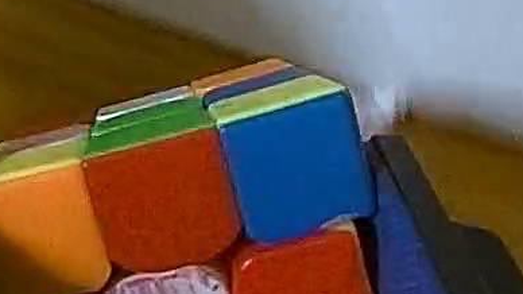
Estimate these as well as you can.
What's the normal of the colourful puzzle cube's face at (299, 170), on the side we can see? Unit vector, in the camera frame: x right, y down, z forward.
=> [0.07, 0.05, -1.00]
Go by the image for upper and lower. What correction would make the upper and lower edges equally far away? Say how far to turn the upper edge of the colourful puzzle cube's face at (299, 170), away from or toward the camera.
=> Turn it away from the camera by 5°
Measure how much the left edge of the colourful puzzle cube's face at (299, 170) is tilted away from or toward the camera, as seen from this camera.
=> Toward by 6°
